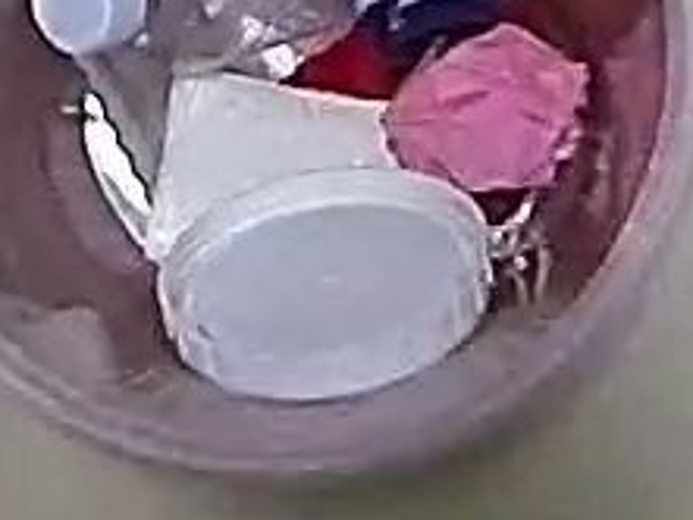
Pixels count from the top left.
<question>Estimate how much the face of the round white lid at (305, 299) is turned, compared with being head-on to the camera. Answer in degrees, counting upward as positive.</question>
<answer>15</answer>
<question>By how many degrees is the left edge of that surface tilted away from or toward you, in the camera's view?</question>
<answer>5 degrees away from me</answer>
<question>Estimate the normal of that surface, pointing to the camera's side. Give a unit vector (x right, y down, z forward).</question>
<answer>(-0.07, -0.28, -0.96)</answer>
